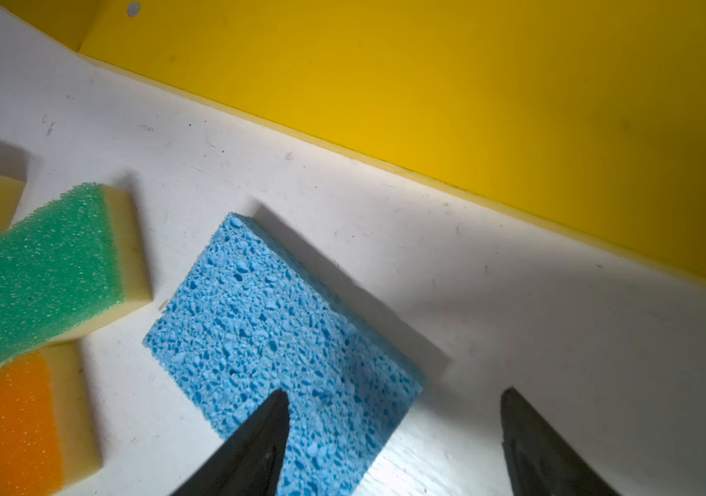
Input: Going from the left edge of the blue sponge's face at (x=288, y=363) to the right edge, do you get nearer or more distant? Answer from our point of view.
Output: nearer
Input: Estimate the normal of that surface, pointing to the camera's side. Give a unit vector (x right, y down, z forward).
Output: (-0.34, -0.12, -0.93)
